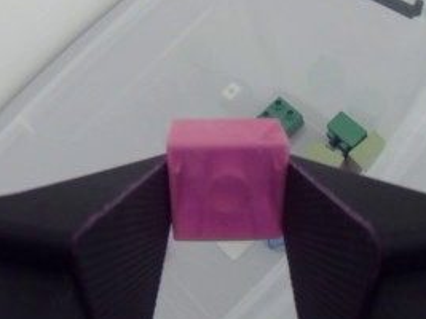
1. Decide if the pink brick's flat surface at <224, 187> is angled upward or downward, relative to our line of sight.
down
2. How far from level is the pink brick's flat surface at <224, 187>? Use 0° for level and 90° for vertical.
45°
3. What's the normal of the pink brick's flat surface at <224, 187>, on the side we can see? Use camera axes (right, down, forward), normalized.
(-0.02, 0.36, -0.93)
